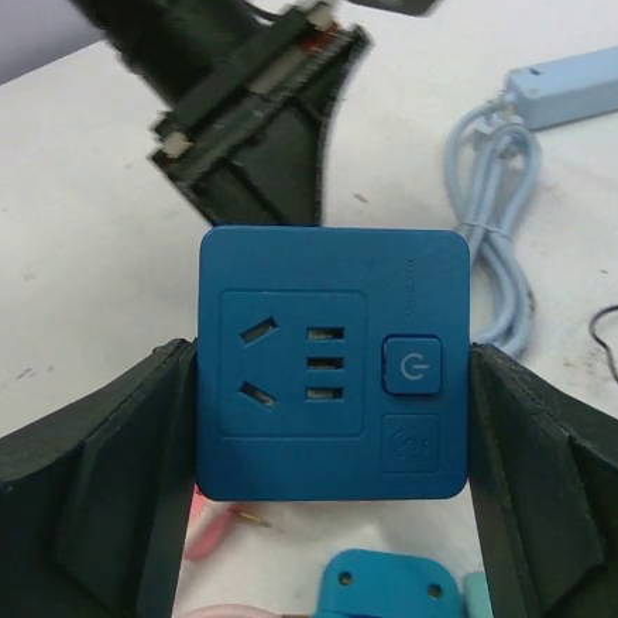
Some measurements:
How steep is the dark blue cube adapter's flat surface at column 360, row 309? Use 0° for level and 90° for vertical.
42°
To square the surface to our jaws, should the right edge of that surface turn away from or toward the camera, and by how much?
turn it 3° toward the camera
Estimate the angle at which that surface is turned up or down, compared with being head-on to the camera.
2° down
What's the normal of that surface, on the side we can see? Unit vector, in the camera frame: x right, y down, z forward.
(0.00, 0.04, -1.00)
